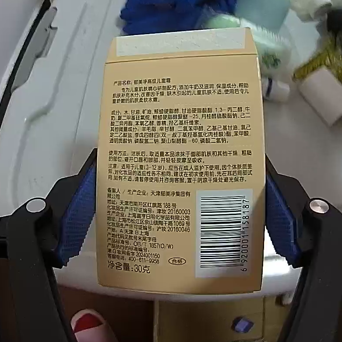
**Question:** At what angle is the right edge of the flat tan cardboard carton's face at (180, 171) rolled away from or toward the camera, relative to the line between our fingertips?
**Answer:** Toward by 9 degrees.

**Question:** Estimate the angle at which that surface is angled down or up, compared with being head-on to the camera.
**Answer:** Up by 1 degree.

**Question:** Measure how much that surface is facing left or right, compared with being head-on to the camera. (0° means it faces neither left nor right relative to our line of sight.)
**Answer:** Left by 8 degrees.

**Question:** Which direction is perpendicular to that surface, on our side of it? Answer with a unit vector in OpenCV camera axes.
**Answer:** [-0.17, -0.03, -0.98]

